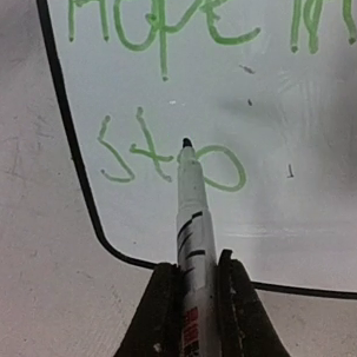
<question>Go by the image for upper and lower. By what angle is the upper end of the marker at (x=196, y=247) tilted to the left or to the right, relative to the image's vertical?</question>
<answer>3° left</answer>
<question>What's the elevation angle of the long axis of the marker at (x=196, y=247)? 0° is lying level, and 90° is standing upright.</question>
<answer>31°</answer>
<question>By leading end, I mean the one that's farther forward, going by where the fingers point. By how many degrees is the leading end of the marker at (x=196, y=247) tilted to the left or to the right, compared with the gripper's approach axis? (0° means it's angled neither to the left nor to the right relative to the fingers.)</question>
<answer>2° left</answer>
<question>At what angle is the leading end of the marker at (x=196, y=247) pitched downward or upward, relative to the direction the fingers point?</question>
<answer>4° down</answer>
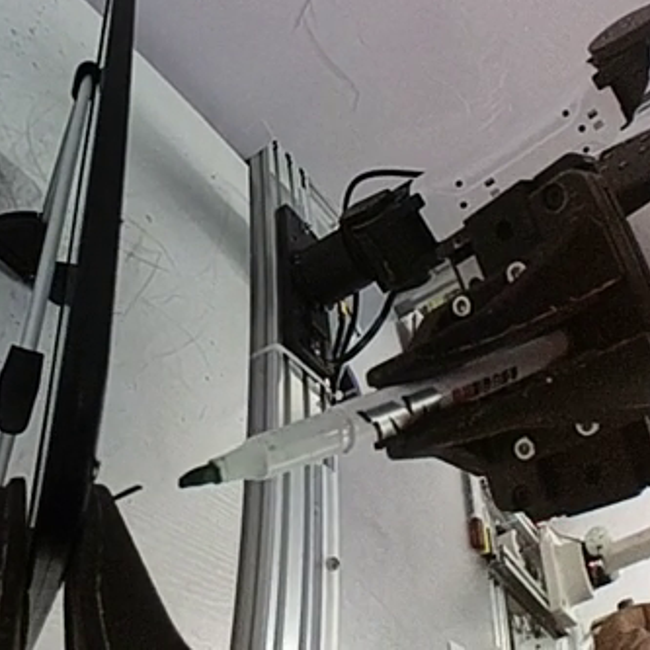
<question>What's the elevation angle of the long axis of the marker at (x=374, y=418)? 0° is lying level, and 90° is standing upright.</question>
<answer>30°</answer>
